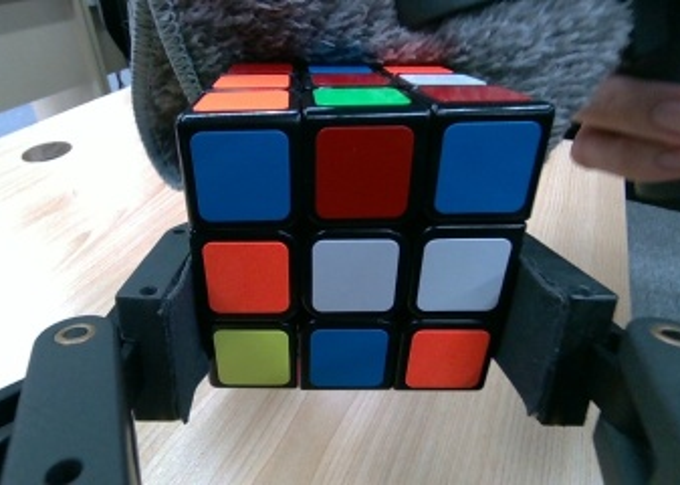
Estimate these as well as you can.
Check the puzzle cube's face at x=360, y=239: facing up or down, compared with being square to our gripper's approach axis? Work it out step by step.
Normal (right, down, forward): x=0.07, y=0.45, z=-0.89
Fingers: x=-0.09, y=-0.30, z=0.95
Result: down
